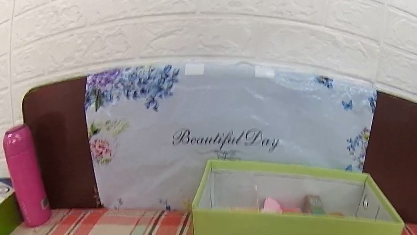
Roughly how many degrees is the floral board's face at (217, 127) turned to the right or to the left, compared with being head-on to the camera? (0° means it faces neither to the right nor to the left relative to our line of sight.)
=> left by 5°
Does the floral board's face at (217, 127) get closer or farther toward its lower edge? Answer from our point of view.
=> farther
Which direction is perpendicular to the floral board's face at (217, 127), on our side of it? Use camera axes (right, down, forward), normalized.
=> x=-0.12, y=0.18, z=-0.98
